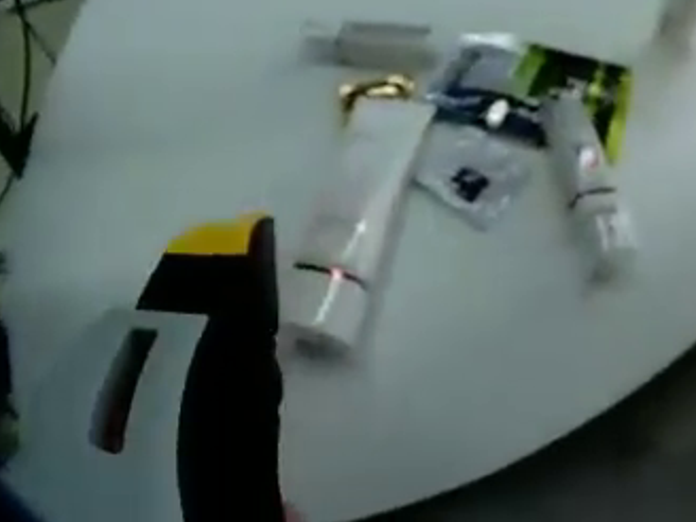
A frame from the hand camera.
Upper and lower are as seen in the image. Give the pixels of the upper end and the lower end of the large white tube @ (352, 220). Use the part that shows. (399, 92) and (312, 347)
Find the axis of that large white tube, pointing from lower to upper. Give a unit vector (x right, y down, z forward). (0.28, -0.82, 0.49)
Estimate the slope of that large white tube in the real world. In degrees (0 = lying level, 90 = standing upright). 7°
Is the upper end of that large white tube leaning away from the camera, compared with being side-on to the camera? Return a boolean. true
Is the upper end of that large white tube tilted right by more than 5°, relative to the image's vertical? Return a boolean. true
